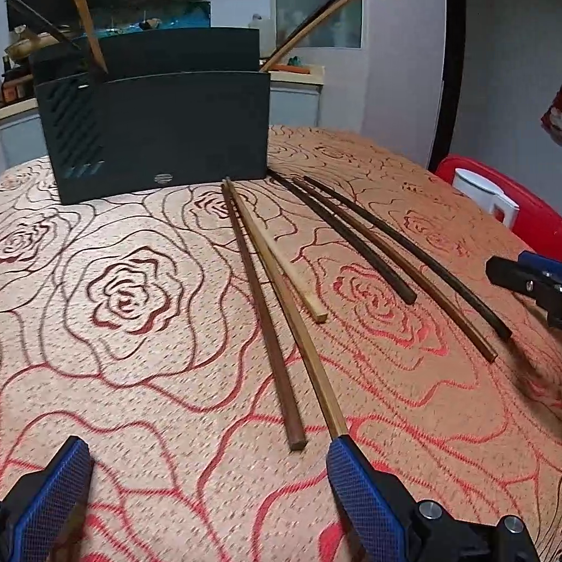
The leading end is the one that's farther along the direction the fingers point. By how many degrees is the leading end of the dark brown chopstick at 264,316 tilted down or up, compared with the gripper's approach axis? 33 deg up
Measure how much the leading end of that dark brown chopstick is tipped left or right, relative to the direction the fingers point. 5 deg left
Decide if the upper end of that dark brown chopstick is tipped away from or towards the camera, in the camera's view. away from the camera
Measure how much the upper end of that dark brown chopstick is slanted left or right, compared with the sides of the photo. 16 deg left
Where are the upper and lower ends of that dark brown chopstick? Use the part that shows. 221,184 and 299,450
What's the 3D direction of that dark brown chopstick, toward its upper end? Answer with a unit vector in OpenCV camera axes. x=-0.23, y=-0.59, z=0.77
